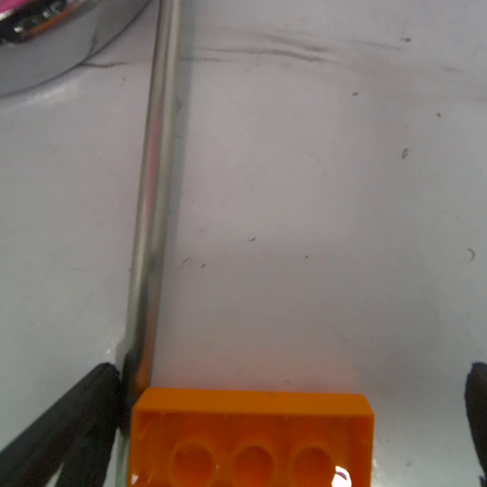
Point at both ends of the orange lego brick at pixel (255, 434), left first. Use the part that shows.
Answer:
(127, 437) and (375, 432)
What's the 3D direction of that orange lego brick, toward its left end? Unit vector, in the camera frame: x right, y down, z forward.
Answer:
(-1.00, -0.05, 0.02)
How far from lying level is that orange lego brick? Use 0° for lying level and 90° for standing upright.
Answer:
2 degrees
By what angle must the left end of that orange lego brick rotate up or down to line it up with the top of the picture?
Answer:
turn it 1 degree up
